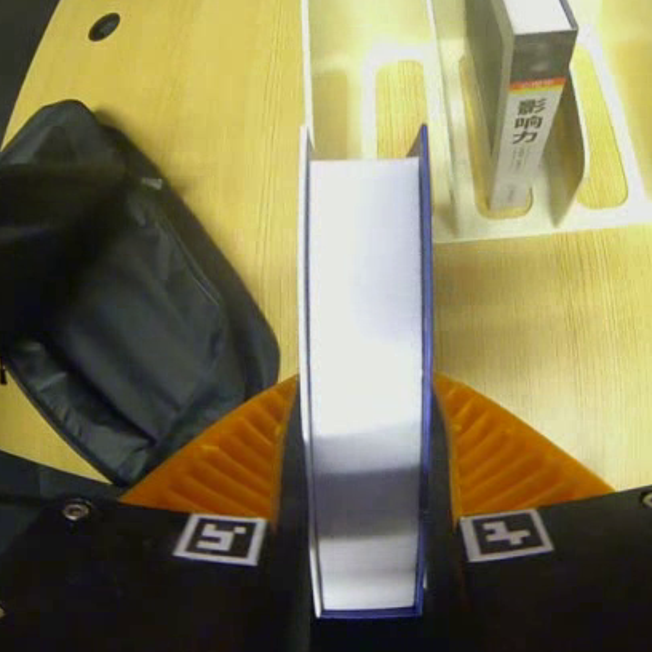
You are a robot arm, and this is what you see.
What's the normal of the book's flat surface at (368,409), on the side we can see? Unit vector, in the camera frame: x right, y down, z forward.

[-0.07, 0.02, -1.00]

